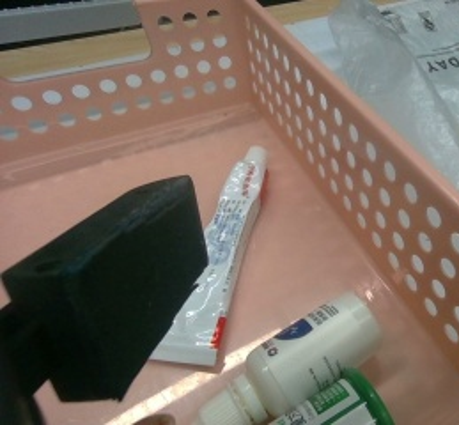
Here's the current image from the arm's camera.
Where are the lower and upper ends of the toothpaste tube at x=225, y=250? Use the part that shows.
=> x=191, y=365 and x=256, y=146
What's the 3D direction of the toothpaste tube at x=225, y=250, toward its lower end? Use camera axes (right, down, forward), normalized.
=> (-0.24, 0.83, -0.51)
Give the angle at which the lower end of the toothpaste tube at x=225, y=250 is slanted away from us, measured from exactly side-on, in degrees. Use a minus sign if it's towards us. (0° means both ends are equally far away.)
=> -27
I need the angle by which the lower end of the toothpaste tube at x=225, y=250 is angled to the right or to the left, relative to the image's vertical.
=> 16° to the left
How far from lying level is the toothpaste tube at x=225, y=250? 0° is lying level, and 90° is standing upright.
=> 6°
